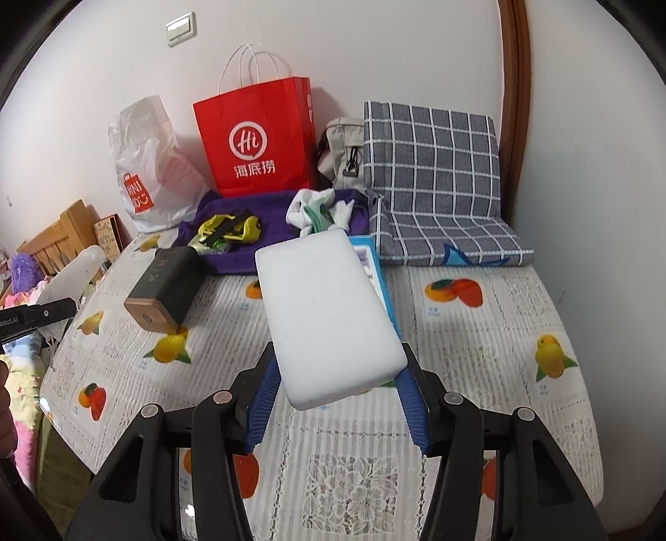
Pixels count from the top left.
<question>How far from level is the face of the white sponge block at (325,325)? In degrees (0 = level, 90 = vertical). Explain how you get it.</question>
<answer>Normal (right, down, forward): x=-0.08, y=-0.52, z=-0.85
Up: x=-0.08, y=-0.75, z=-0.66
Result: 17 deg</answer>
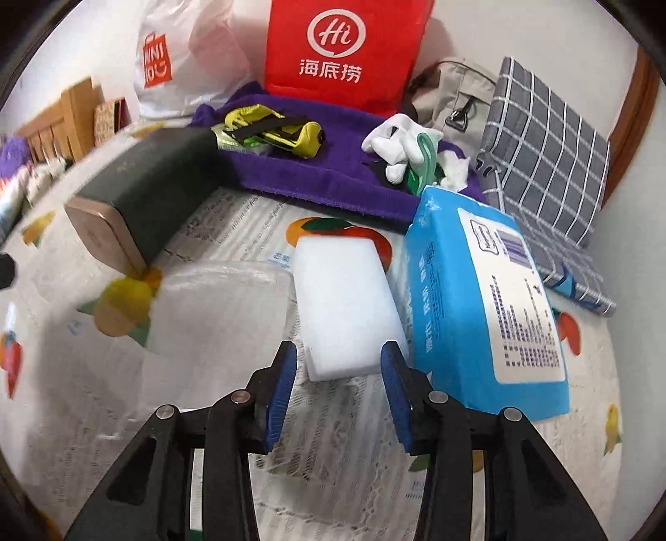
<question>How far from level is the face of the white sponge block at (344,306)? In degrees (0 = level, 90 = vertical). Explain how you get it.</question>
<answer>Normal (right, down, forward): x=0.13, y=-0.61, z=-0.78
Up: x=0.16, y=-0.61, z=-0.77
Result: 2 deg</answer>
